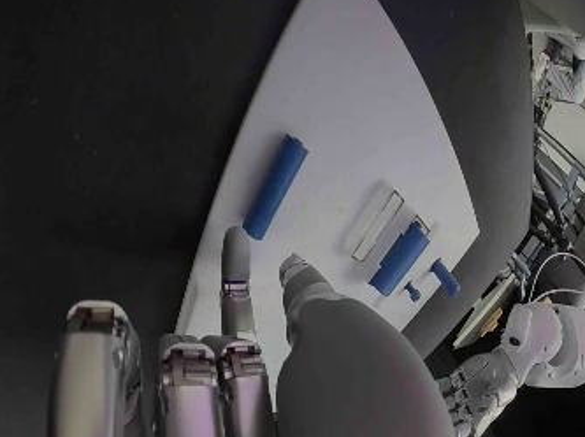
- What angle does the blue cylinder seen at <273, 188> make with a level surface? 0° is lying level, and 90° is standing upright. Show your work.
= Ends: upper <298, 141>; lower <250, 236>
Axis, lower to upper (right, down, forward): (0.54, -0.80, -0.25)
Up: (0.40, 0.51, -0.76)
Result: 0°.
